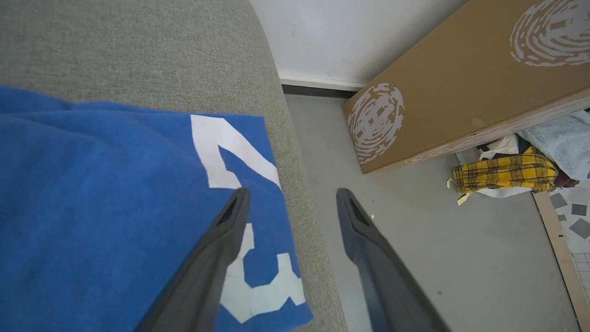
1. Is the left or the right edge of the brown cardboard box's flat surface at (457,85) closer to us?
right
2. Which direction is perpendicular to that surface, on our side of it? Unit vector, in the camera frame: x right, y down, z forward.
[-0.83, 0.14, -0.54]
